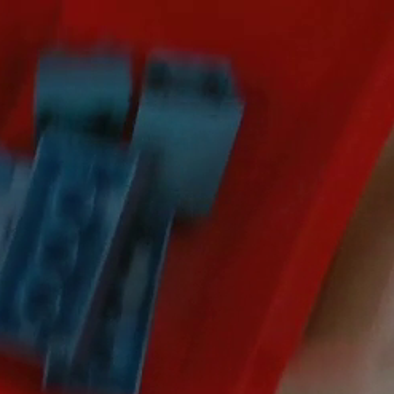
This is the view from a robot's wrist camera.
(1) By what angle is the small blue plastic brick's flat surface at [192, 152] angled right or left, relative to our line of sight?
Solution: right by 3°
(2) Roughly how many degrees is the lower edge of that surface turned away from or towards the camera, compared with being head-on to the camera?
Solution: away from the camera by 23°
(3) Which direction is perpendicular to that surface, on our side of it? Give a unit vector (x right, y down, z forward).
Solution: [0.05, 0.45, -0.89]
